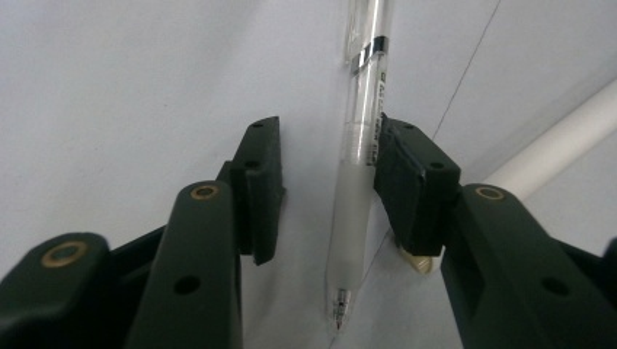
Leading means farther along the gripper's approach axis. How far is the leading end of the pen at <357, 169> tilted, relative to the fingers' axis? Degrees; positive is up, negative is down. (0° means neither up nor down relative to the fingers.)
66
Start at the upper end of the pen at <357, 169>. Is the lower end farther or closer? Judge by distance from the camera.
Closer.
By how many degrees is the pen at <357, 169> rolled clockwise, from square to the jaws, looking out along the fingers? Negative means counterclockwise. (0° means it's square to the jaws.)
8
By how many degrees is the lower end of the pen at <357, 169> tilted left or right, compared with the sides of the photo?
Left by 6 degrees.
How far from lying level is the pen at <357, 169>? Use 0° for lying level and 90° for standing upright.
2 degrees.
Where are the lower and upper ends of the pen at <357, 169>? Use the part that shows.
<338, 332> and <375, 0>
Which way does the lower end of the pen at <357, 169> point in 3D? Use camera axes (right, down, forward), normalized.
[-0.13, 0.99, -0.11]
